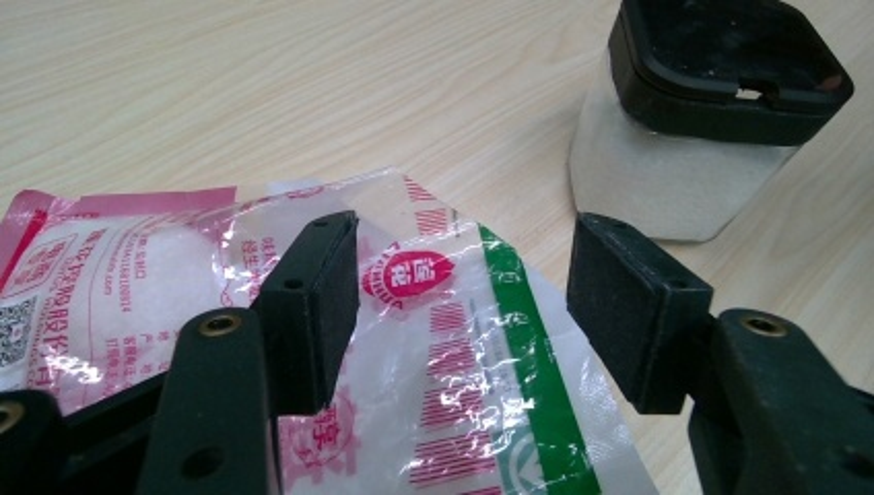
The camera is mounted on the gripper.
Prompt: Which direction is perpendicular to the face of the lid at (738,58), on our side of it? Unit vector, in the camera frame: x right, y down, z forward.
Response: (0.02, -0.56, -0.83)

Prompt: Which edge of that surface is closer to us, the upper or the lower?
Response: Lower.

